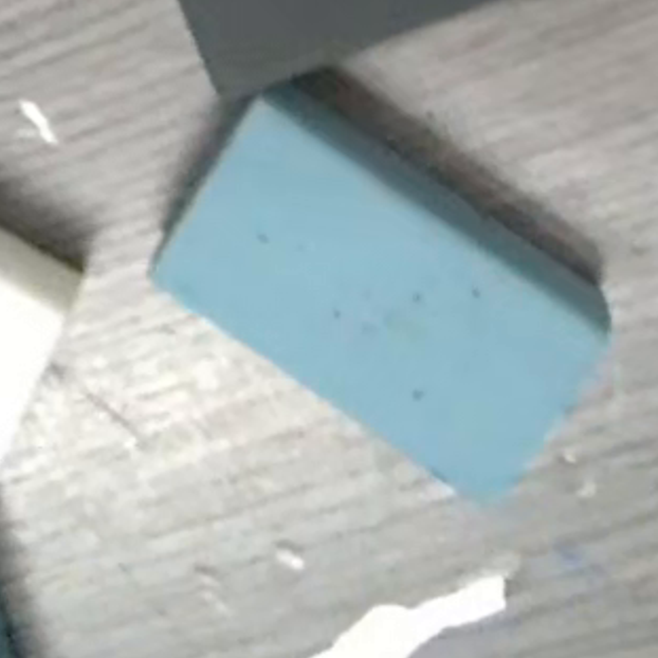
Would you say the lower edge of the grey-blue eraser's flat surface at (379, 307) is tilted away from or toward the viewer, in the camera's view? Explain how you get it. Normal (right, down, forward): [-0.15, 0.46, -0.88]
Result: away
